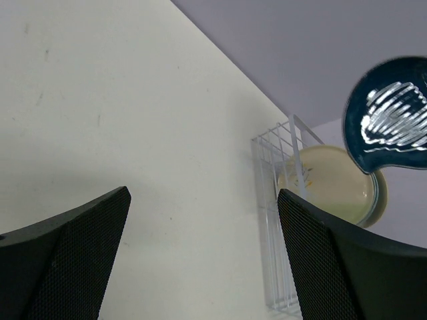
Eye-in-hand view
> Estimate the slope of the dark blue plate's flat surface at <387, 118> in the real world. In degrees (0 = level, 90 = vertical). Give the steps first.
Normal (right, down, forward): [-0.44, 0.05, -0.90]
Up: [0.78, -0.25, -0.58]
Result: 81°
